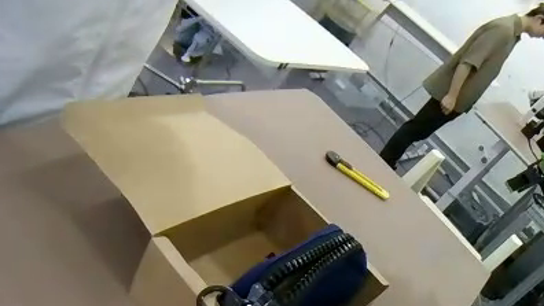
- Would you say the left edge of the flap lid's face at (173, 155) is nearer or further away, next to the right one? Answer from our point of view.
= nearer
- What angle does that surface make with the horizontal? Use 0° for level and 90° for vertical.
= 4°
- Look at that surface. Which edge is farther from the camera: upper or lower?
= the upper edge
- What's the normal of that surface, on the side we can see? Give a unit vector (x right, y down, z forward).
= (0.47, -0.77, -0.43)
